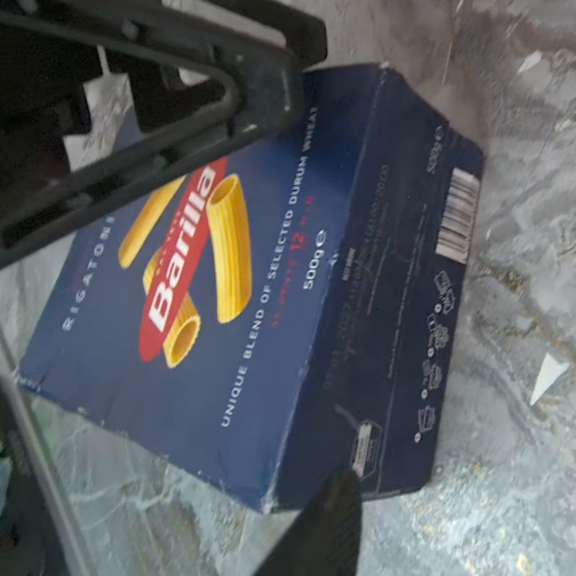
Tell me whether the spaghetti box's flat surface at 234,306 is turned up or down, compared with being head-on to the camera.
Up.

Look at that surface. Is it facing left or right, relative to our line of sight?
Left.

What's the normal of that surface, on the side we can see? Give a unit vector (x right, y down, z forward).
(-0.71, -0.20, -0.67)

